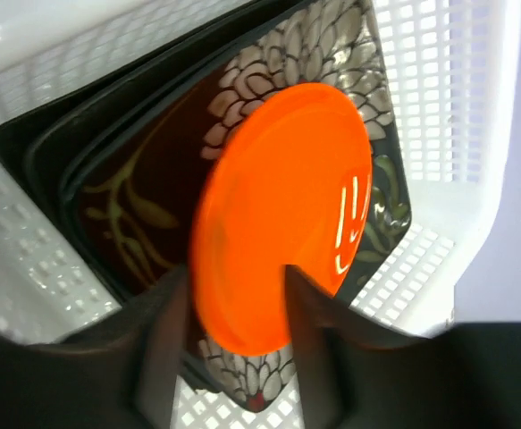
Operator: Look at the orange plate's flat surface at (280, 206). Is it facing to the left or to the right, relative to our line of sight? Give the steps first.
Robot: Normal (right, down, forward): x=0.67, y=0.23, z=-0.70
Result: Right.
